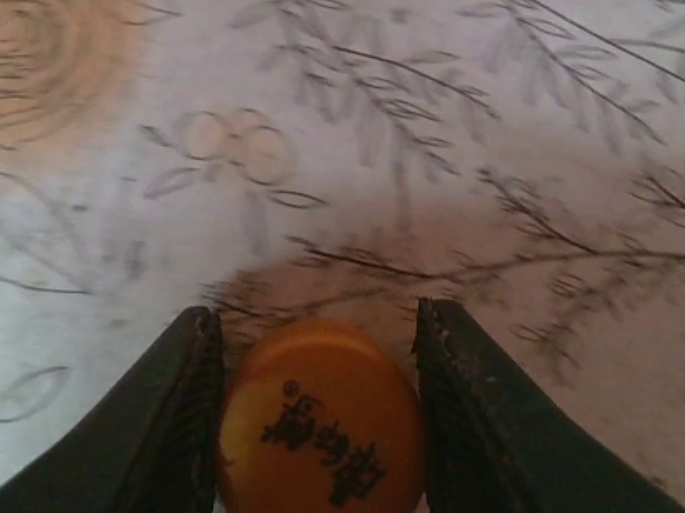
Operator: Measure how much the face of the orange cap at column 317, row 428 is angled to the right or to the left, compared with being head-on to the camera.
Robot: Right by 2 deg.
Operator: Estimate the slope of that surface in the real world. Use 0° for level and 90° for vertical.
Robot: 3 deg.
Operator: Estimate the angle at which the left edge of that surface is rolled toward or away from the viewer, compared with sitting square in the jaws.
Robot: Toward by 2 deg.
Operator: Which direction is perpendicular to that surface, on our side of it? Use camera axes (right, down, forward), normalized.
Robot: x=0.07, y=-0.02, z=-1.00
